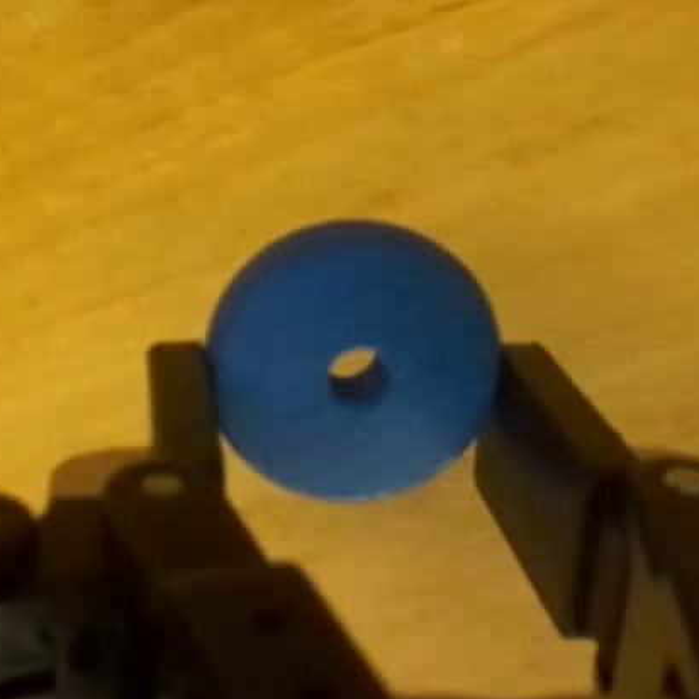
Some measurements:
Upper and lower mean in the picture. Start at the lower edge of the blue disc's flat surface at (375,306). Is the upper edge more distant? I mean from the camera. no
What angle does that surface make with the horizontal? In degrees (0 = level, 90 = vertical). 17 degrees
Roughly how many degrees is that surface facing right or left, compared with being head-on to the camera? right by 8 degrees
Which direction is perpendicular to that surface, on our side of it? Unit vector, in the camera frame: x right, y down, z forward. [0.12, 0.18, -0.98]
